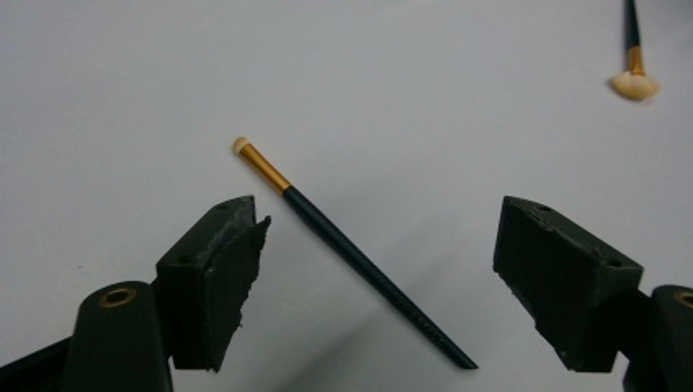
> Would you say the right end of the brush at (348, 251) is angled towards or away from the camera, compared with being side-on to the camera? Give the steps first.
Ends: right (473, 371); left (235, 141)
Axis, left to right (right, down, forward): x=0.70, y=0.62, z=-0.35
Result: Towards.
